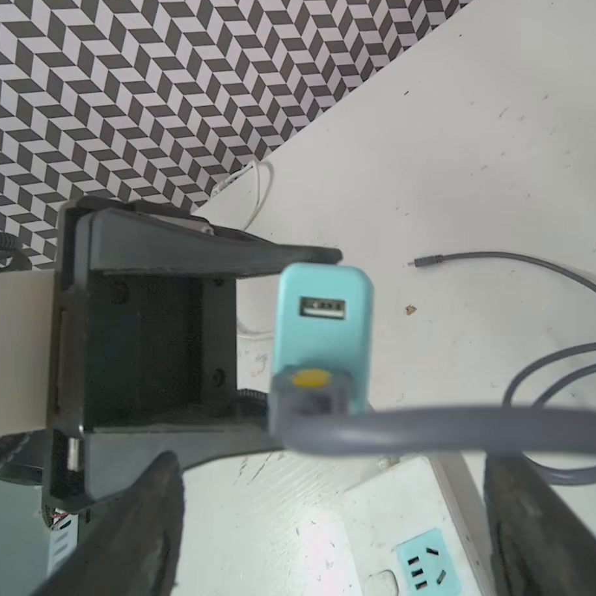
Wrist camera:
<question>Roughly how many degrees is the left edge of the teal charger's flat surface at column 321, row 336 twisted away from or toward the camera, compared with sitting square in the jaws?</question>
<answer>0°.</answer>
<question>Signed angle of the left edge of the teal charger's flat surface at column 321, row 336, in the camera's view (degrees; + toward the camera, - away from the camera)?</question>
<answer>3</answer>
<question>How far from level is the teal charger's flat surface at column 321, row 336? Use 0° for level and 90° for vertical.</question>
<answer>40°.</answer>
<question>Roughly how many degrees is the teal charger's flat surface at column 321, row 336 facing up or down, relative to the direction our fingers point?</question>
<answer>Up by 33°.</answer>
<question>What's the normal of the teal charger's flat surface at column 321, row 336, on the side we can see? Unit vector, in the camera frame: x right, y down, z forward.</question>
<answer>(-0.01, 0.05, -1.00)</answer>
